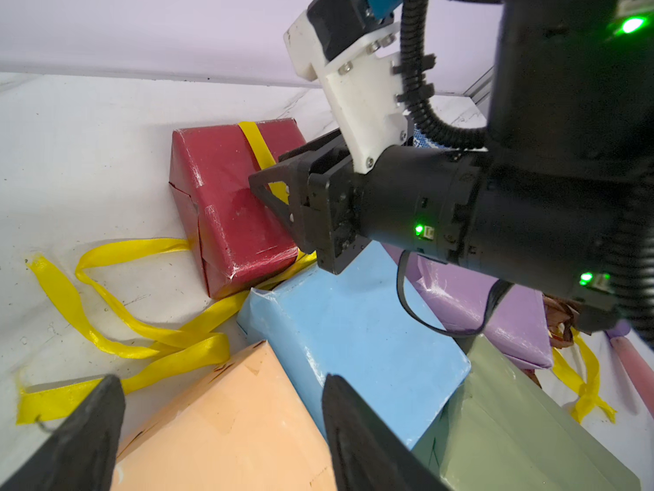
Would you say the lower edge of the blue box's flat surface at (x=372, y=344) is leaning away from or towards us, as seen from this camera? towards
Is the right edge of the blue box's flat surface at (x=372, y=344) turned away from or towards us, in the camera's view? away
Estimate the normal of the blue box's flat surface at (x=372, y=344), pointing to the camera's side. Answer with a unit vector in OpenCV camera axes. [0.54, -0.41, -0.74]
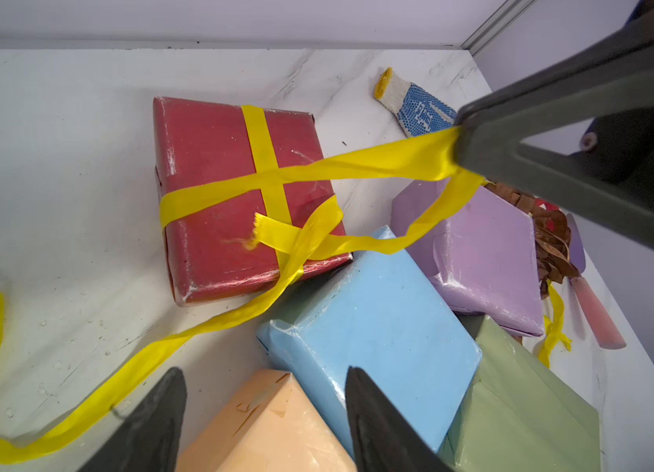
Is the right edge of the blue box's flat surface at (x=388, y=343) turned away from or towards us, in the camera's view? away
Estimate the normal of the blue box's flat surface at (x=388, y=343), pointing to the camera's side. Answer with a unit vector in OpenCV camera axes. [0.52, -0.30, -0.80]
